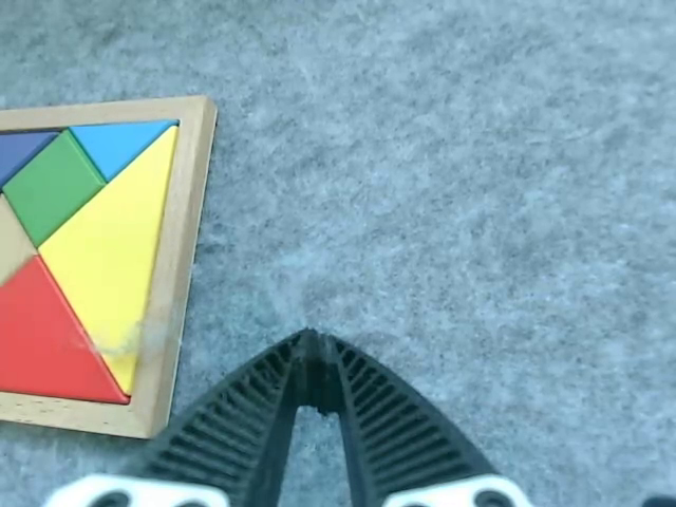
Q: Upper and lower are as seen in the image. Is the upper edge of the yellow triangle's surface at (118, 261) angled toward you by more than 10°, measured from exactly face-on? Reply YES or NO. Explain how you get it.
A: Normal (right, down, forward): [-0.23, -0.27, -0.94]
Result: NO
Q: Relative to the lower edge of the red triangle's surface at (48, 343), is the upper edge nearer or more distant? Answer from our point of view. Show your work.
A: Normal (right, down, forward): [-0.24, -0.25, -0.94]
Result: more distant
